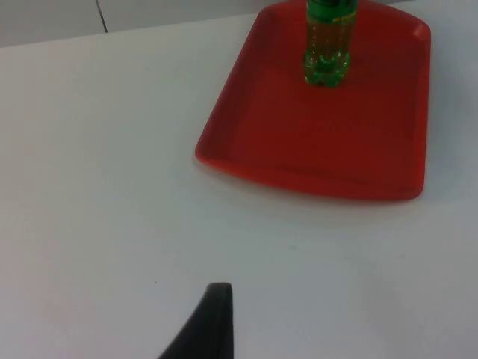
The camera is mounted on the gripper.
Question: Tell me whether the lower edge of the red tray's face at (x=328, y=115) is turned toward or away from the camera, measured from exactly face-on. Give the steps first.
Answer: Normal (right, down, forward): [-0.04, -0.65, -0.76]
Result: toward

